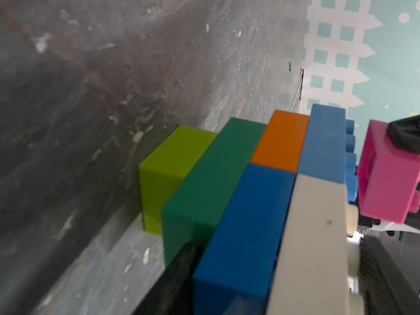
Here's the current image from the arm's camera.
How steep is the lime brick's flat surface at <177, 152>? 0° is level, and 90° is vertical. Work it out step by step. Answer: Normal (right, down, forward): [0.03, -0.79, -0.61]
Up: [0.92, 0.22, -0.33]
Result: 87°
